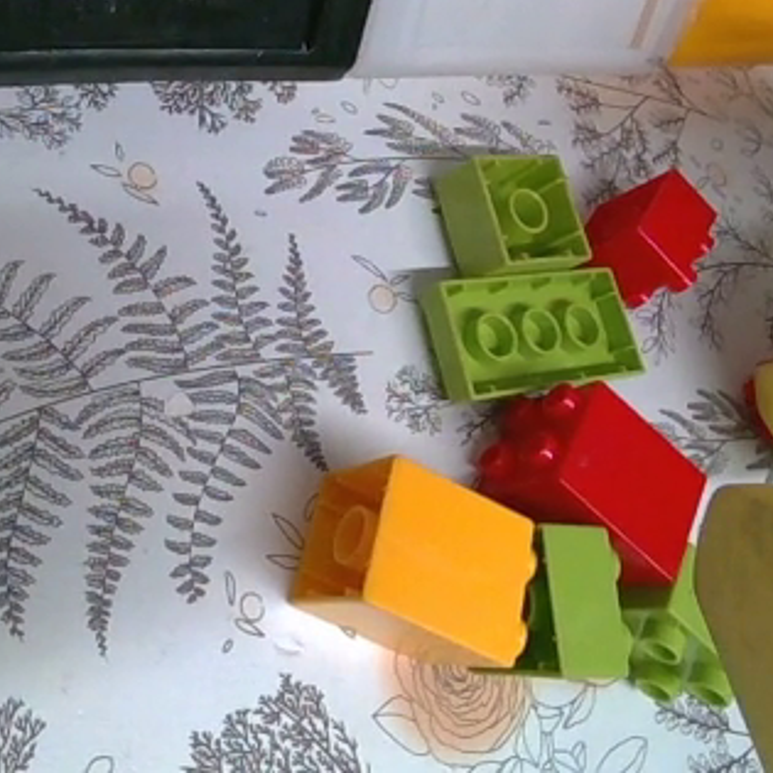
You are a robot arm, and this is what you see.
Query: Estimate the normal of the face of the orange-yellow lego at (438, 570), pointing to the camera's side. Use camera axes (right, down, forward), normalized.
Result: (0.54, -0.21, -0.82)
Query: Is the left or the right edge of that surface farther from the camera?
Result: the right edge
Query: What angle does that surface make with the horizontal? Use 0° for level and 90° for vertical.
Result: 1°
